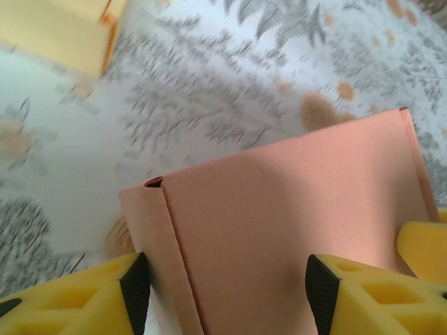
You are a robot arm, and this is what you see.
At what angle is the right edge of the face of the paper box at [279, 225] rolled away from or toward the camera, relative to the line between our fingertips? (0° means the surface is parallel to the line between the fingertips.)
away from the camera by 29 degrees
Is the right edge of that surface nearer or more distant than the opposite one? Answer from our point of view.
more distant
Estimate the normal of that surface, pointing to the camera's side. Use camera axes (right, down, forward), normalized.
(0.47, -0.12, -0.88)
